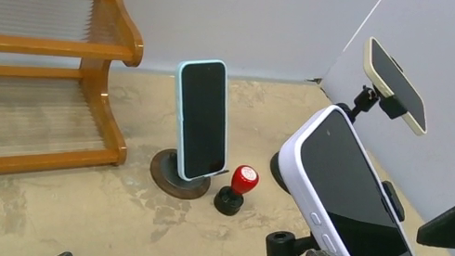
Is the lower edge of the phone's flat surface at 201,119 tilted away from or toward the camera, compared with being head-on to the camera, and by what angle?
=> away from the camera by 12°
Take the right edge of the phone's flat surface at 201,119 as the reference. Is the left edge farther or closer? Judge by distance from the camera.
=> closer
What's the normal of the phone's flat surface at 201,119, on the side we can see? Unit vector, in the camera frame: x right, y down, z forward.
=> [0.66, 0.18, -0.73]
